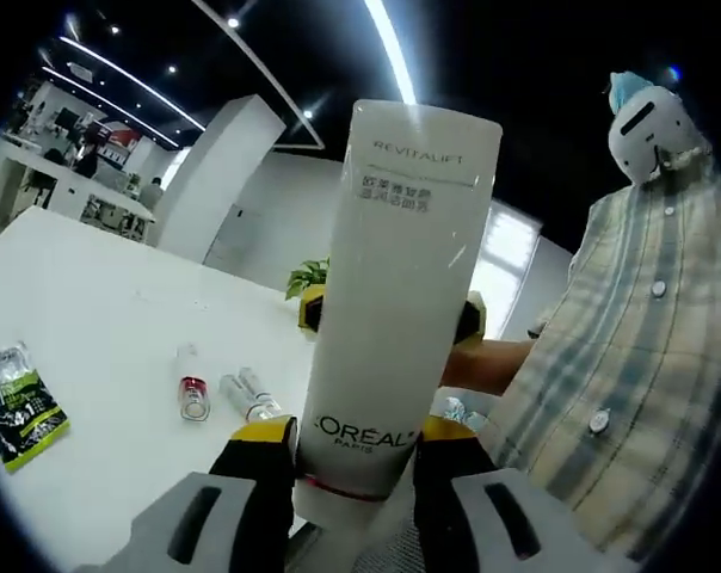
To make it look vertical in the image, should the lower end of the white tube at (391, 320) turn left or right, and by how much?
turn it right by 14°
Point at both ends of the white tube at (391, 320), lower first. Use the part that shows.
(327, 528) and (432, 106)
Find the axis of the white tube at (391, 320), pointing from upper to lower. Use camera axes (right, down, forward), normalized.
[-0.22, 0.97, 0.02]
